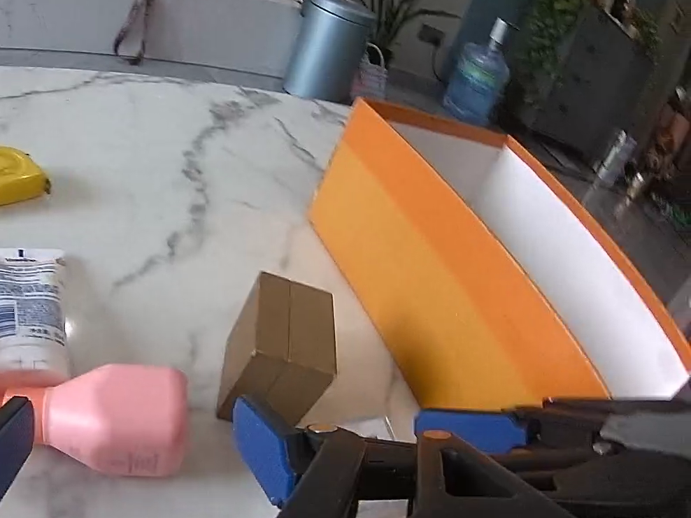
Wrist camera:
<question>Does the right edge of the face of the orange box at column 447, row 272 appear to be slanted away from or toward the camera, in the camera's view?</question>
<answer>toward</answer>
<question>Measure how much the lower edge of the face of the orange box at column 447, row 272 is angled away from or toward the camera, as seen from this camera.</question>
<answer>away by 3 deg</answer>
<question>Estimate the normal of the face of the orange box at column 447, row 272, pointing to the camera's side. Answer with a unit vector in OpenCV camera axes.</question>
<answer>[-0.76, 0.03, -0.65]</answer>
